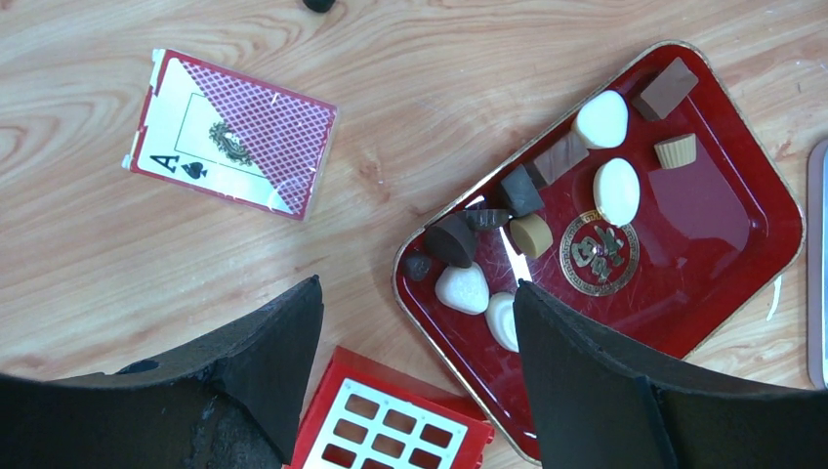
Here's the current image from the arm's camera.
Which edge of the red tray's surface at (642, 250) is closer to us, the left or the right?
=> Left
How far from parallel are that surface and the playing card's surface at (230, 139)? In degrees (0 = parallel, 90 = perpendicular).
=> 0 deg
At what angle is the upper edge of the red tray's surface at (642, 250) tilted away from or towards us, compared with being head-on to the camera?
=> Towards by 4 deg
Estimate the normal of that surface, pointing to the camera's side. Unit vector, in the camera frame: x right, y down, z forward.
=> (0.13, 0.03, -0.99)
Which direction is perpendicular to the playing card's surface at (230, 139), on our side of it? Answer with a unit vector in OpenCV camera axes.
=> (0.13, 0.03, -0.99)
